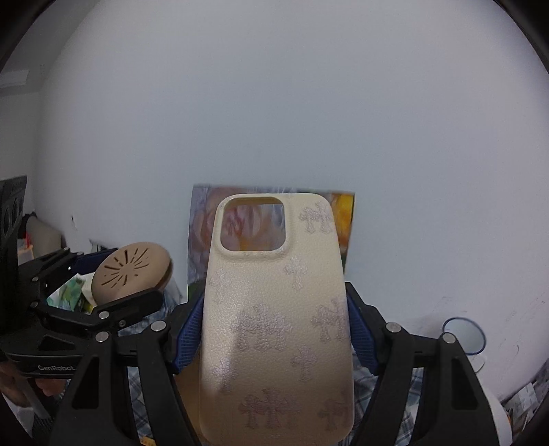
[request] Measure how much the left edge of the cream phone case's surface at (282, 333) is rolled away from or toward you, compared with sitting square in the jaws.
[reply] Away by 1°
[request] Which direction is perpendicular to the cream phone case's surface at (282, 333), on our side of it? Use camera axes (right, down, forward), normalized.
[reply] (-0.02, -0.59, -0.81)
